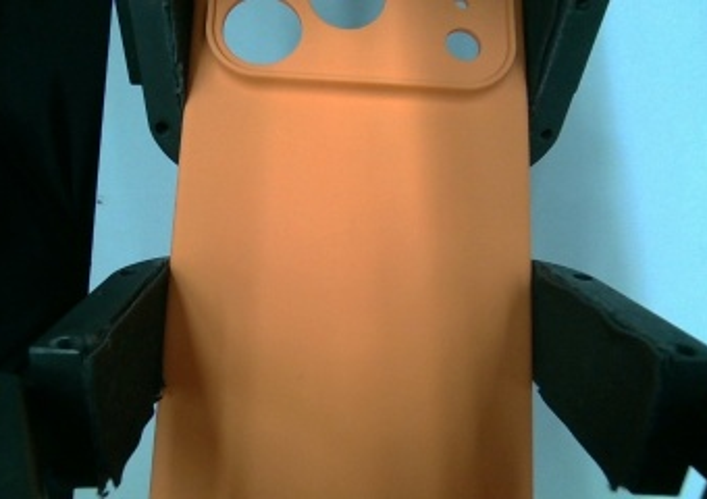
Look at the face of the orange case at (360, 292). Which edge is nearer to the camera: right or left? Left.
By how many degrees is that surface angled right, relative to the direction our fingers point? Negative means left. 0
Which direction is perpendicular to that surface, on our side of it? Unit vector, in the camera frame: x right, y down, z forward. [0.13, -0.09, -0.99]
